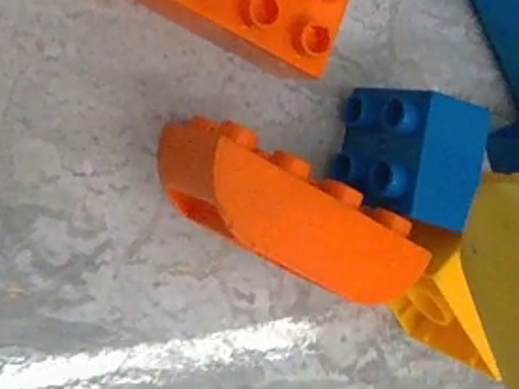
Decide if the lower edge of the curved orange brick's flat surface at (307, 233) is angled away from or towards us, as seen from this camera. Away.
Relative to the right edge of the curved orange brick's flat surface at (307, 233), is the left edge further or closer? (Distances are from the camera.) Closer.
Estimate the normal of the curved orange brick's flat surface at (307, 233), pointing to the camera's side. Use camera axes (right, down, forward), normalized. (0.46, 0.18, -0.87)
